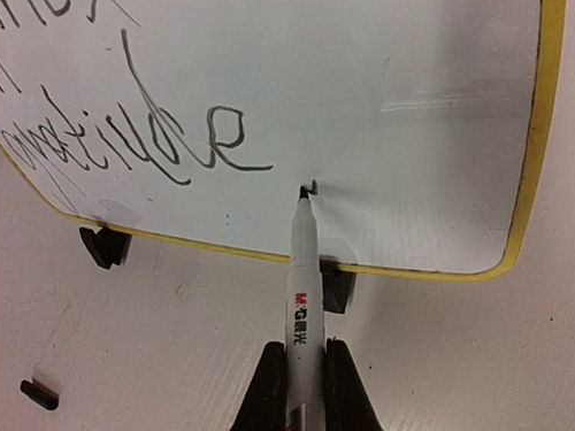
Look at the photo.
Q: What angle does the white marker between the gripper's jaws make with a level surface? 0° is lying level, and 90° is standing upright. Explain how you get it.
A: Ends: upper (303, 187); lower (306, 430)
Axis, lower to upper (right, down, forward): x=0.02, y=-0.71, z=0.71
Up: x=-0.38, y=-0.24, z=-0.89
Result: 28°.
